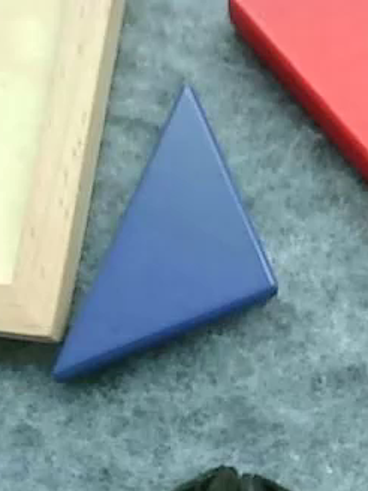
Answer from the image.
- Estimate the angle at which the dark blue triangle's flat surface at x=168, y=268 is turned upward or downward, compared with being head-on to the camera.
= 17 deg upward
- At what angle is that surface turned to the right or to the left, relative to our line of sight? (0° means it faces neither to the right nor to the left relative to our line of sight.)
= 9 deg to the left
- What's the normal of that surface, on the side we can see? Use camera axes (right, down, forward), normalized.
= x=-0.13, y=-0.32, z=-0.94
